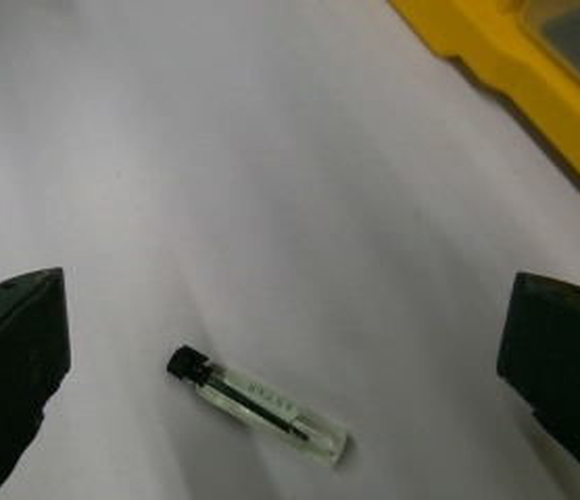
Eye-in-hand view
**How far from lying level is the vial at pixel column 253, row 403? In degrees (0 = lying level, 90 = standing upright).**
3°

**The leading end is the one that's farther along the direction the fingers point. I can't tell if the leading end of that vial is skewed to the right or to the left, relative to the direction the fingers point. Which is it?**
left

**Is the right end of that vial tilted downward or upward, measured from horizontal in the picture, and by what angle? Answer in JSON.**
{"direction": "down", "degrees": 30}

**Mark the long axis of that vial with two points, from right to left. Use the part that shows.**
column 340, row 453 and column 172, row 356

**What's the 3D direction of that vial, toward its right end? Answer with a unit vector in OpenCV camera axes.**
(0.89, 0.46, -0.06)

